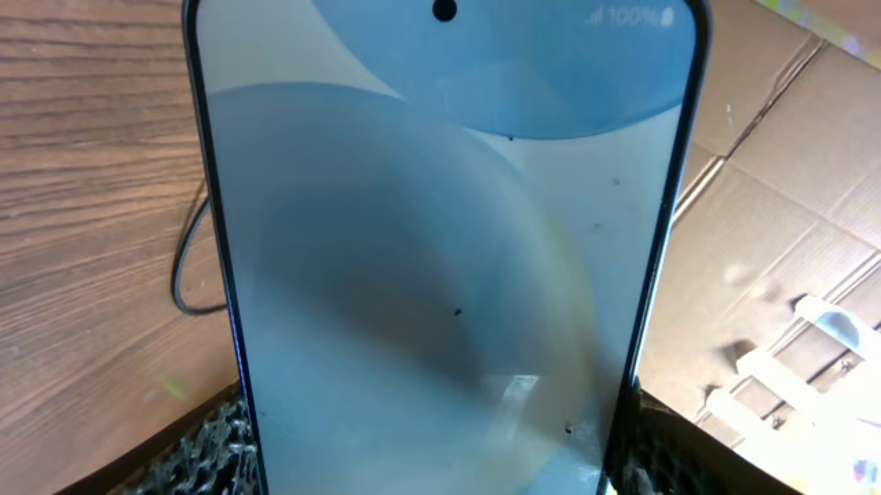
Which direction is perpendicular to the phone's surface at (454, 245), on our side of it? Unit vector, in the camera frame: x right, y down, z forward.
(-0.03, 0.35, -0.94)
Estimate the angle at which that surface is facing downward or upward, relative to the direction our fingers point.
Up by 6°
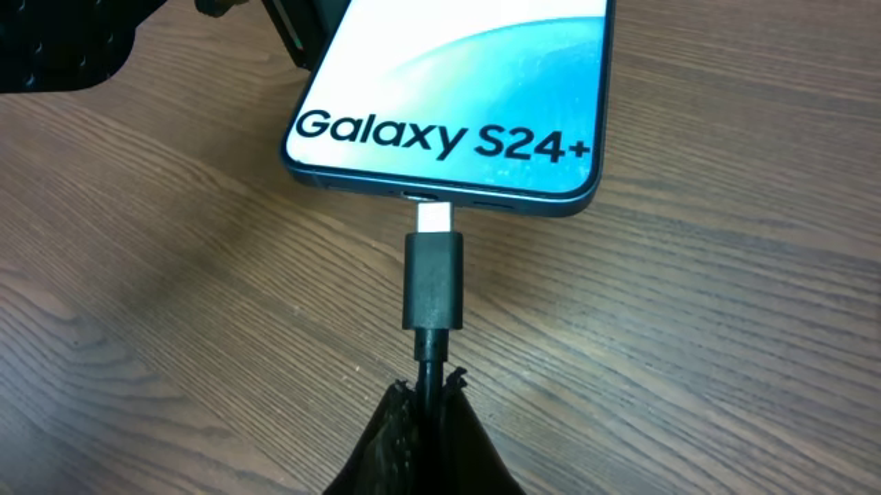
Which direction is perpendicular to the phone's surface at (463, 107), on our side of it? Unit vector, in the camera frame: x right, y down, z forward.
(-0.12, -0.38, -0.92)
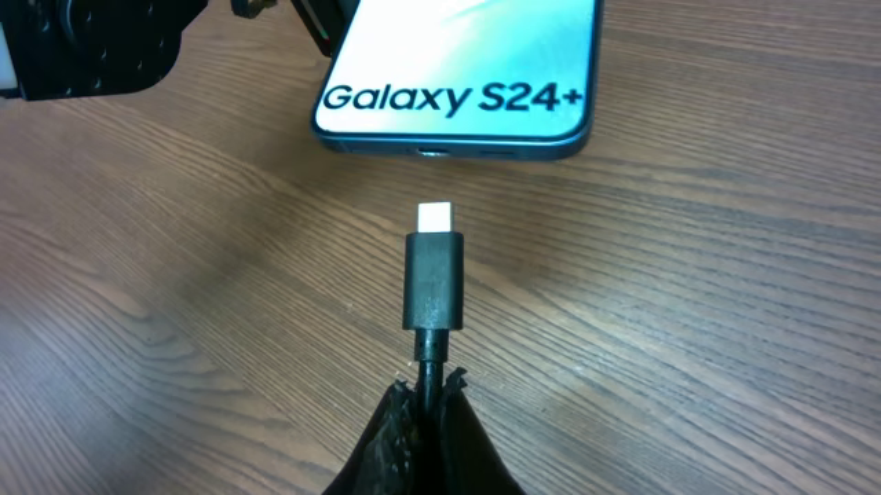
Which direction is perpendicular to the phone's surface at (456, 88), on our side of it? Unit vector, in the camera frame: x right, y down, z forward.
(-0.22, -0.38, -0.90)
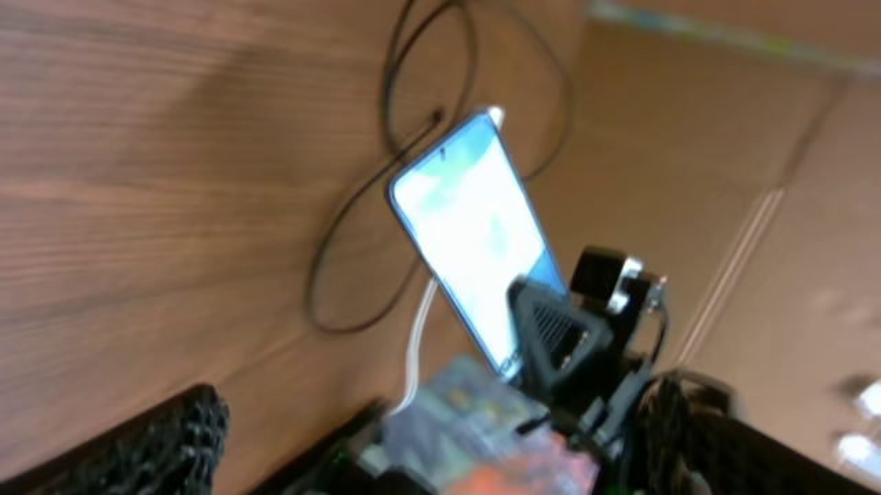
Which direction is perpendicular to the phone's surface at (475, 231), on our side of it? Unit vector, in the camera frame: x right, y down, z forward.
(0.55, 0.19, -0.82)
